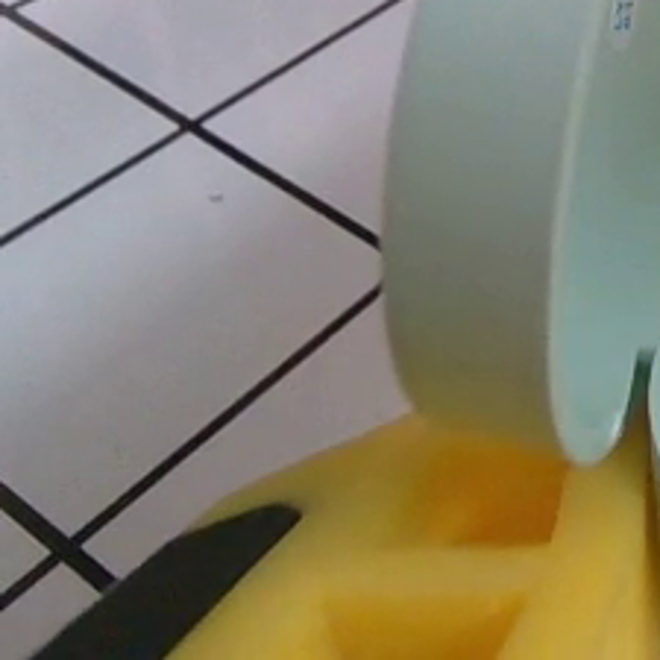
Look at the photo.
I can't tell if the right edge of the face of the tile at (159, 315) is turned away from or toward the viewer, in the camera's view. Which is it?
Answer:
Toward
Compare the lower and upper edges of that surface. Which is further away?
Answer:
Upper
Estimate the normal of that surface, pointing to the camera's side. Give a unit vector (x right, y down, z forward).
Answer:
[-0.22, -0.60, -0.77]
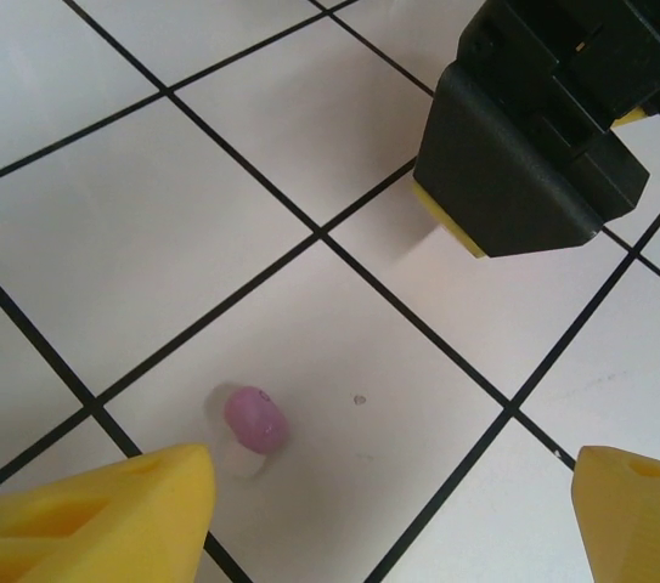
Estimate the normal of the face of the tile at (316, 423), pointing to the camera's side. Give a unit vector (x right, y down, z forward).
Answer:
[0.06, -0.44, -0.90]
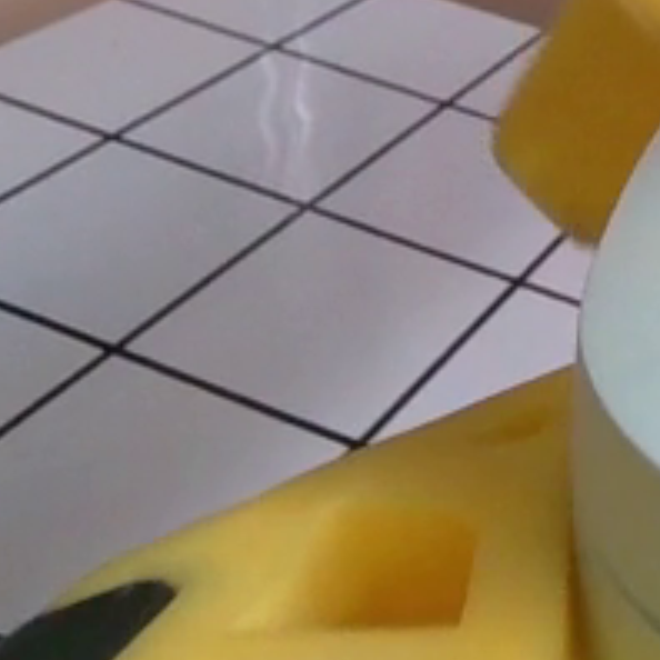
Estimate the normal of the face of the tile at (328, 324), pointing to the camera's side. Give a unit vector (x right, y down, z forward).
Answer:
[-0.04, -0.77, -0.63]
